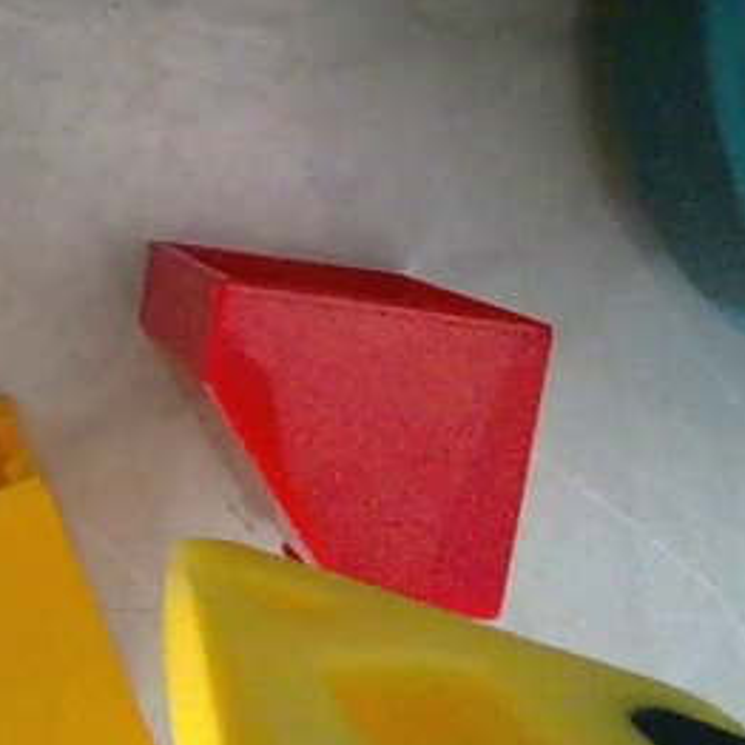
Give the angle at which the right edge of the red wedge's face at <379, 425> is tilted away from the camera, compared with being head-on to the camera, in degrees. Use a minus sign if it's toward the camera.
22

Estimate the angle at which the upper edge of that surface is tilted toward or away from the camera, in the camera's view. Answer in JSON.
{"direction": "toward", "degrees": 17}

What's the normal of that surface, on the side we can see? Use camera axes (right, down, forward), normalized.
x=0.36, y=0.22, z=-0.90

